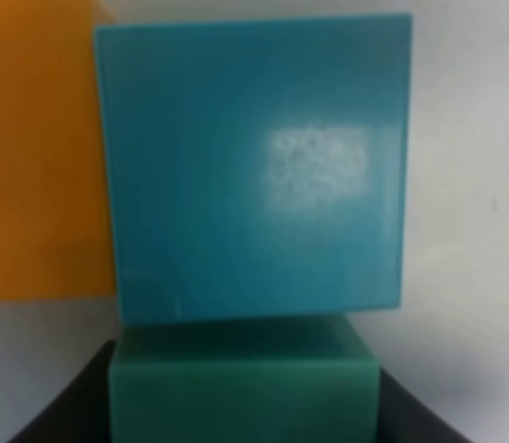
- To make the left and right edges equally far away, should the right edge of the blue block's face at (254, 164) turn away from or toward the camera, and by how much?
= Turn it 6 degrees toward the camera.
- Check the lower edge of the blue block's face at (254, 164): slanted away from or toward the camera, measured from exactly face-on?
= Away.
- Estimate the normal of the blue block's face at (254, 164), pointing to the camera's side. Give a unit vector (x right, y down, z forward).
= [0.11, 0.24, -0.96]
